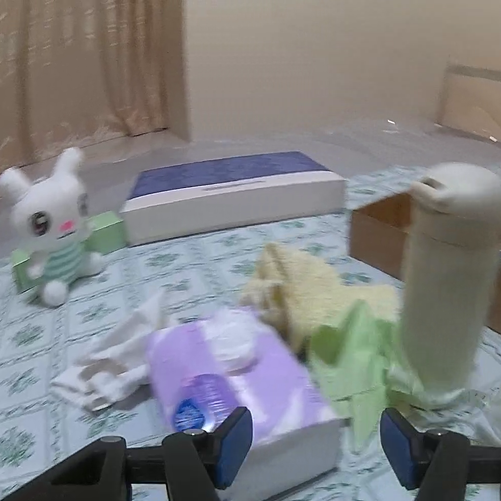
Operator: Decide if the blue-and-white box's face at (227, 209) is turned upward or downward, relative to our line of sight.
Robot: Downward.
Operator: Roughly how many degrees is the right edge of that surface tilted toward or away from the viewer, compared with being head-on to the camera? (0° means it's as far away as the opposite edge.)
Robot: 5° away from the viewer.
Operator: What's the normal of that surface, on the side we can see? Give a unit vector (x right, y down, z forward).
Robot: x=0.15, y=0.27, z=-0.95
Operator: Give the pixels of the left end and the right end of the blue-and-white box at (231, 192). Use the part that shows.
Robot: (120, 216) and (344, 177)
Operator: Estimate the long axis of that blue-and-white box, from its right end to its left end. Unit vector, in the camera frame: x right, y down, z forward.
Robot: x=-0.97, y=0.19, z=-0.16
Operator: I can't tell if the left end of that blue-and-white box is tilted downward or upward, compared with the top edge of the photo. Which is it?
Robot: Downward.
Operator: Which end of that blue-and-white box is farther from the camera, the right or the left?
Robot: The right end.
